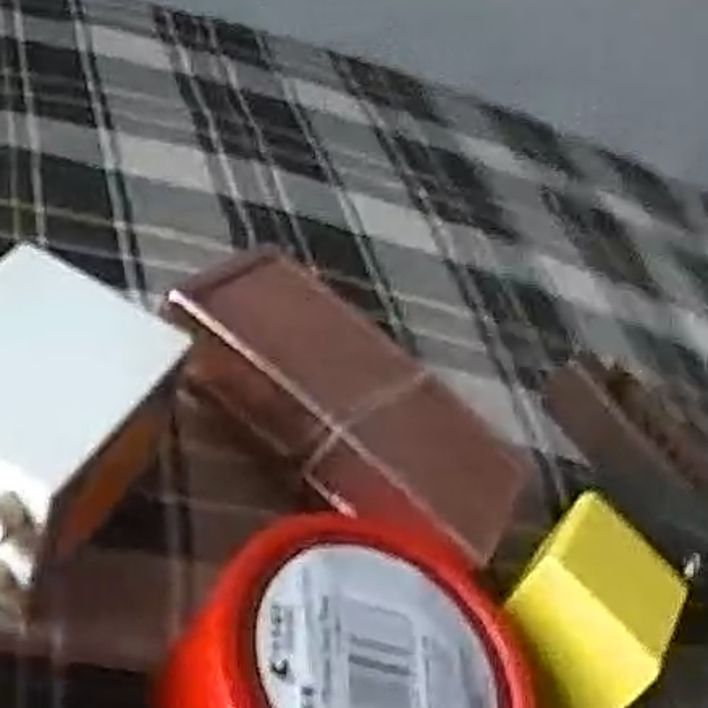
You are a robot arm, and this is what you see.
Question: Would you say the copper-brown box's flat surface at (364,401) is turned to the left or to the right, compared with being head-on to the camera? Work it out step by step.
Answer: Normal (right, down, forward): x=0.49, y=-0.73, z=-0.47
Result: To the right

